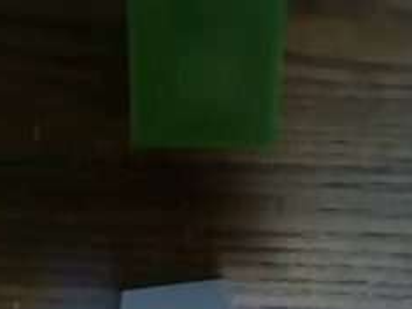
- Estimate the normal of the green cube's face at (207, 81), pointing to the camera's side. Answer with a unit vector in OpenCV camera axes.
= x=0.08, y=0.25, z=-0.96
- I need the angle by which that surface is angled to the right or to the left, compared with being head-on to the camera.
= to the right by 5°
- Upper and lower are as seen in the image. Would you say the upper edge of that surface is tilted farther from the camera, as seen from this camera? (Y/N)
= N
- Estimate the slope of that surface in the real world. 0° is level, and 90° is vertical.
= 5°
